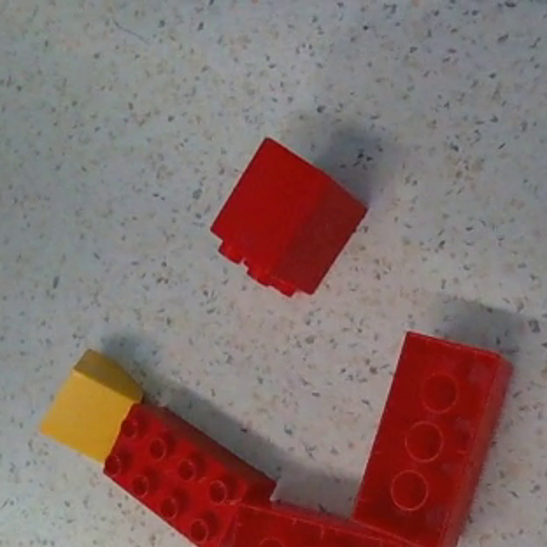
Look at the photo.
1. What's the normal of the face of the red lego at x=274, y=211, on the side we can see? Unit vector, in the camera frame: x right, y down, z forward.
[-0.49, -0.24, -0.84]
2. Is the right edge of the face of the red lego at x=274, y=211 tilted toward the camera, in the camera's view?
Yep
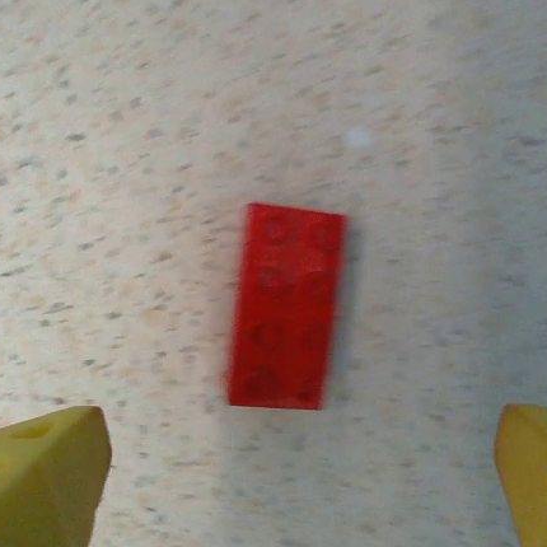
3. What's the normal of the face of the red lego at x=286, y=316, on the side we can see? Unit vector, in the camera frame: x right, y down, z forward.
[0.20, 0.08, -0.98]
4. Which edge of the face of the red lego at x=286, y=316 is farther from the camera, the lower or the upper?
Lower
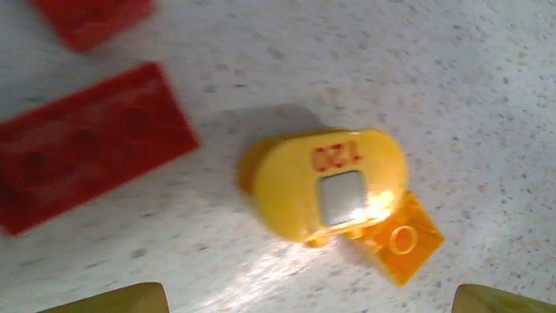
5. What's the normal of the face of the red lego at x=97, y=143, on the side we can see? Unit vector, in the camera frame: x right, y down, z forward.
[0.31, 0.07, -0.95]
